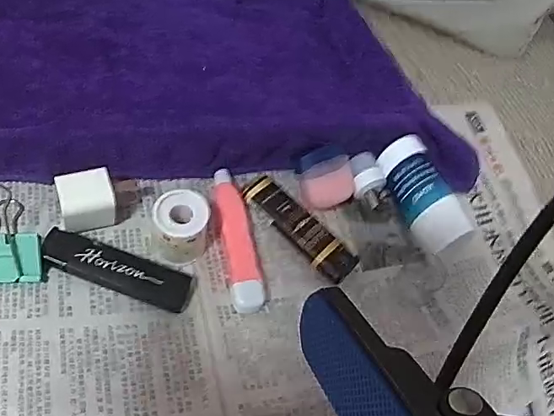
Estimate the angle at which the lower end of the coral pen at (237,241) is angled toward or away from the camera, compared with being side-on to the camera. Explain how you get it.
Ends: lower (250,312); upper (223,169)
Axis, upper to lower (right, down, forward): x=0.23, y=0.82, z=-0.53
Result: 30 deg toward the camera.
